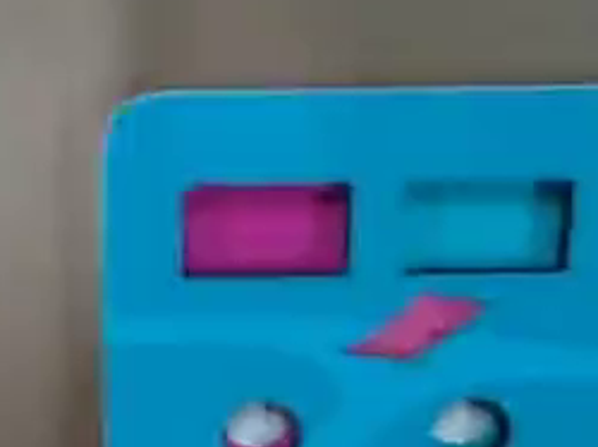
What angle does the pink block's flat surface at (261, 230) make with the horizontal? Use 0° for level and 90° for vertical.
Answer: 0°.
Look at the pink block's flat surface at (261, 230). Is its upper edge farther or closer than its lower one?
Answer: Closer.
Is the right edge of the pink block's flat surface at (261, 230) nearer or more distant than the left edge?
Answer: More distant.
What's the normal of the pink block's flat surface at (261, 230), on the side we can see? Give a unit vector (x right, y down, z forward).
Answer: x=0.18, y=0.16, z=-0.97
